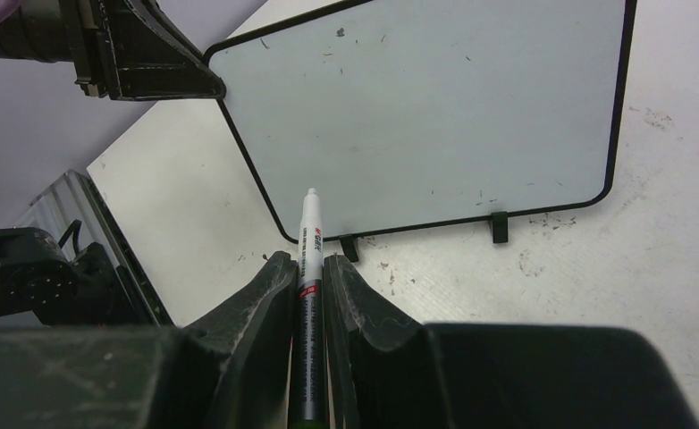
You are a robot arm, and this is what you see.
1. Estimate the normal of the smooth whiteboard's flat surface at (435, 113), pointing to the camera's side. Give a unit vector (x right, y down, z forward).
(-0.11, 0.64, -0.76)
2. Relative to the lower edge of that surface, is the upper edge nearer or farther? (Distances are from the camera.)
nearer
